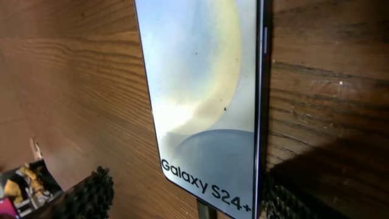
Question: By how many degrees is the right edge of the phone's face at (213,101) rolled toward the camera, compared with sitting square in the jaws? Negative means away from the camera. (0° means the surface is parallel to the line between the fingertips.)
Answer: 39

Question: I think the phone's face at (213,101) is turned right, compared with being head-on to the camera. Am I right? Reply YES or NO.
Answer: NO

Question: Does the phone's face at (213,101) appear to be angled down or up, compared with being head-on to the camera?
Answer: down

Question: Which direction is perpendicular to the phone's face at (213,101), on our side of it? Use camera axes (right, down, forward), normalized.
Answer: [-0.63, 0.28, -0.72]

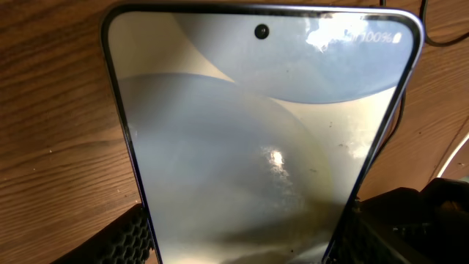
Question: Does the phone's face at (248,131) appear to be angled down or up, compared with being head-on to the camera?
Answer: down

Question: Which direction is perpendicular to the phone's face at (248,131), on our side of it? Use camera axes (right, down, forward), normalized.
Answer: [-0.01, 0.53, -0.85]

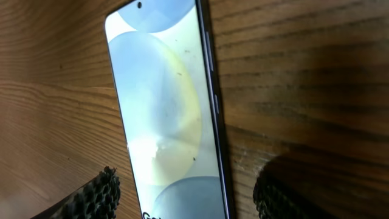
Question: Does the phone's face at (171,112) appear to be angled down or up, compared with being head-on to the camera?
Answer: down

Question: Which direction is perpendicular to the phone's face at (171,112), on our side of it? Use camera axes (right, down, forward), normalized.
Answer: [-0.54, 0.19, -0.82]

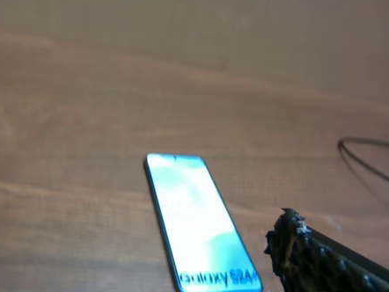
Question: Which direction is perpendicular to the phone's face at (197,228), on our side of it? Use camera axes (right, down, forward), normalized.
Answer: [0.33, -0.74, -0.58]

